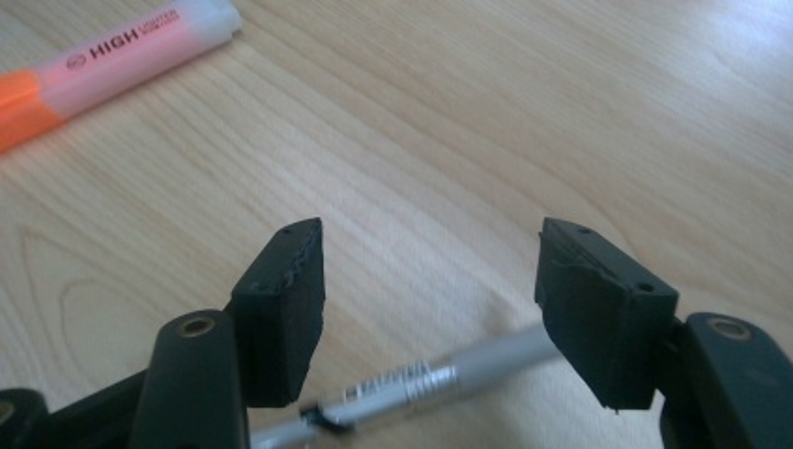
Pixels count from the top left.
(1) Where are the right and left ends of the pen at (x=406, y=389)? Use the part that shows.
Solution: (x=552, y=340) and (x=250, y=440)
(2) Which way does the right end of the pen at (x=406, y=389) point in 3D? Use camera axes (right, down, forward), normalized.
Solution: x=0.96, y=-0.28, z=0.11
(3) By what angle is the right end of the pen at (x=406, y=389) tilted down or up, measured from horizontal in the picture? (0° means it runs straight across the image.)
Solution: 18° up
